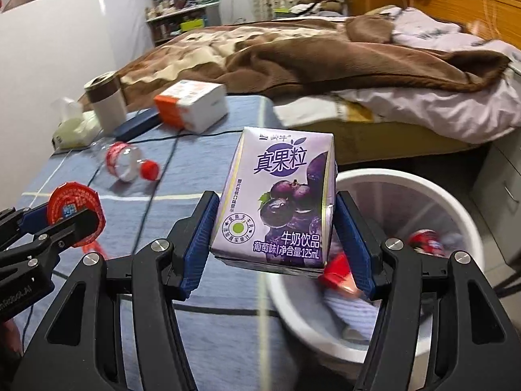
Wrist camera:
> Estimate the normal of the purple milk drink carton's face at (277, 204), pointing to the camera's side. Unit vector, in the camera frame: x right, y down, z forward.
[-0.13, -0.42, -0.90]
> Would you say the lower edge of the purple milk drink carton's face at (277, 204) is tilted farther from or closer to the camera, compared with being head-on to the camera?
closer
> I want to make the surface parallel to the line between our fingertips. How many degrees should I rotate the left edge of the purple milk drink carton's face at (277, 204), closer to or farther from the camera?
turn it 5 deg closer to the camera
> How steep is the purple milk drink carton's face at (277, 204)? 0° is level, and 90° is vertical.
16 deg
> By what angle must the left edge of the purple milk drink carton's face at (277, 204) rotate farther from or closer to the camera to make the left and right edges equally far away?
turn it 5 deg closer to the camera
